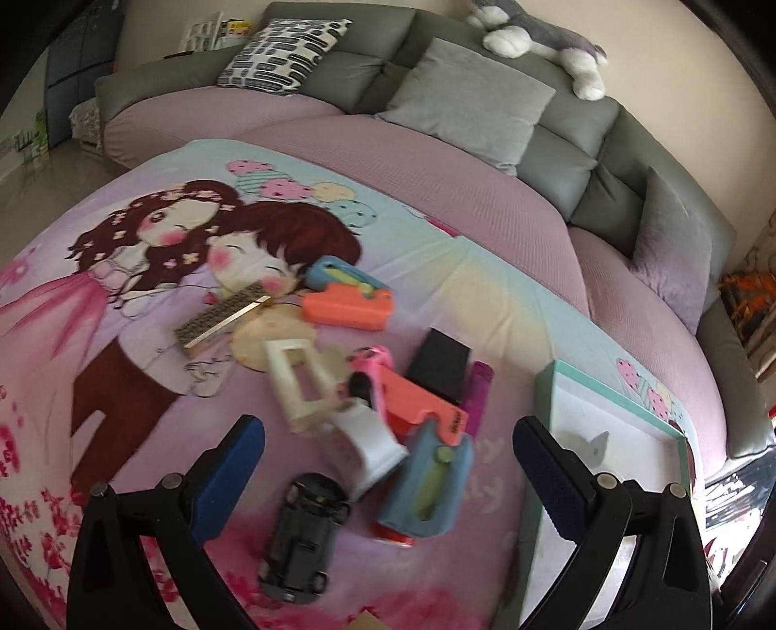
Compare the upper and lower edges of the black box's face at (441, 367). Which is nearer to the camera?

lower

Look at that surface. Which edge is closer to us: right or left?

left

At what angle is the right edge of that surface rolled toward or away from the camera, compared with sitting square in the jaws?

17 degrees away

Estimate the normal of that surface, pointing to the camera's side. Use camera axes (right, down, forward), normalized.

x=0.31, y=-0.63, z=-0.71

